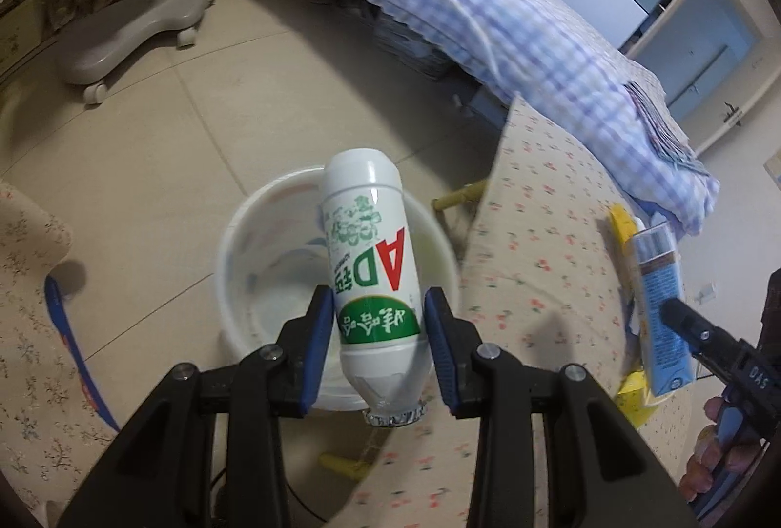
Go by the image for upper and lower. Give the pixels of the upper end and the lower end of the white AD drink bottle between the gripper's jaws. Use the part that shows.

[358, 148] and [396, 427]

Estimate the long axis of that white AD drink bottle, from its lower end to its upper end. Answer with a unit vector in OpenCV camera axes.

(-0.14, -0.98, 0.13)

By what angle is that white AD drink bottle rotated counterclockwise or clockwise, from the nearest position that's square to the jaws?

9° counterclockwise

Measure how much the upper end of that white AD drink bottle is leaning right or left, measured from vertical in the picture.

8° left

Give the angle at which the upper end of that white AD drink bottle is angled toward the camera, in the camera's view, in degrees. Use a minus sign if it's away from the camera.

-4

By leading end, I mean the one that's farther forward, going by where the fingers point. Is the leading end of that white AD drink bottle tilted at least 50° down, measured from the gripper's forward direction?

No

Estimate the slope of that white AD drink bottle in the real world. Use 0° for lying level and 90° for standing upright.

7°

